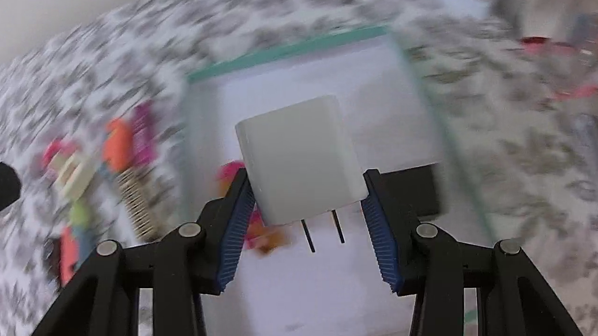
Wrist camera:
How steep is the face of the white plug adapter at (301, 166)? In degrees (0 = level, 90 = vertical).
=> 26°
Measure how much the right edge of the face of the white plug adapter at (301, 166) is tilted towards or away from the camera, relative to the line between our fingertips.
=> towards by 3°
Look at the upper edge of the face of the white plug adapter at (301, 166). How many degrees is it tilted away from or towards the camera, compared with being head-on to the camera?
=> towards by 4°
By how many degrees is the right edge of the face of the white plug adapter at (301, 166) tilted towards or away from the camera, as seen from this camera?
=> towards by 4°
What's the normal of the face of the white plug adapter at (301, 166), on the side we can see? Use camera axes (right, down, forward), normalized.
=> (-0.07, 0.07, -0.99)
